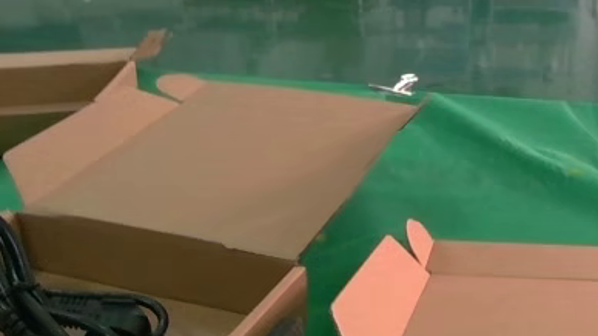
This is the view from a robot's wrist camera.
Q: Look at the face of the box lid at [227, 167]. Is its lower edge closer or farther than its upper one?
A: closer
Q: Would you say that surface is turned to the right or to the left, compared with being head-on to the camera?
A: to the left
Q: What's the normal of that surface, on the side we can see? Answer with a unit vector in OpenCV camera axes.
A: [-0.11, -0.85, -0.52]
